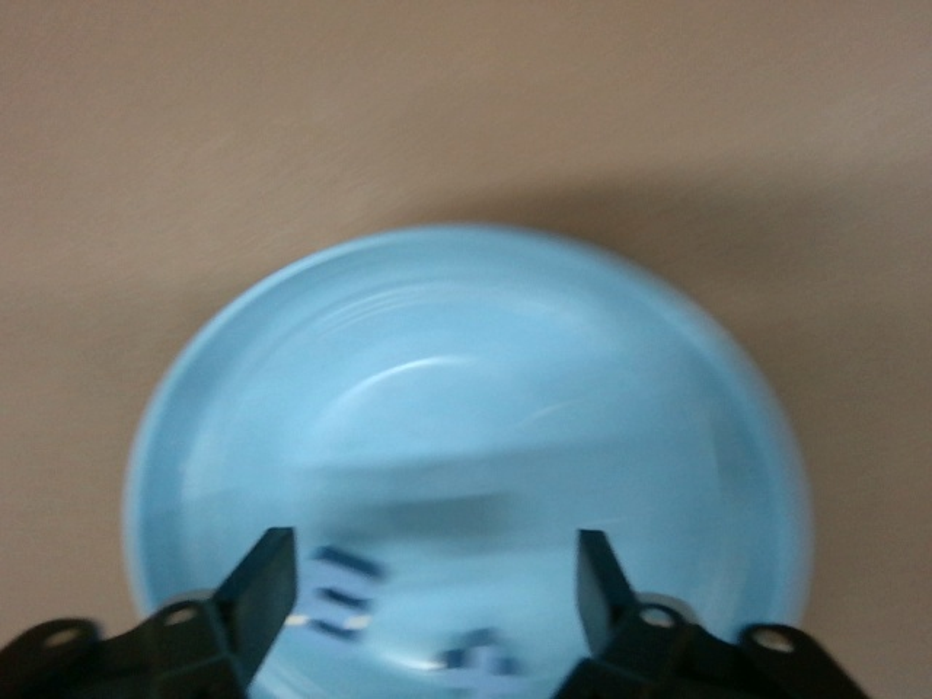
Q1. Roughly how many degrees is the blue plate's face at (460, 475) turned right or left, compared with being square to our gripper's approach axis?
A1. 3° left

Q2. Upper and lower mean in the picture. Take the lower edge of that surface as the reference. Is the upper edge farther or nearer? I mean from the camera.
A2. nearer

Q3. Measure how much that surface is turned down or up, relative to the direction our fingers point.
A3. 7° down

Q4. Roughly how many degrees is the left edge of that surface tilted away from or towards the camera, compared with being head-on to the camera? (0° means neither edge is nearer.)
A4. 4° away from the camera

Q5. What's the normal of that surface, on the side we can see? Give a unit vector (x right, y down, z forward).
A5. [-0.06, 0.20, -0.98]

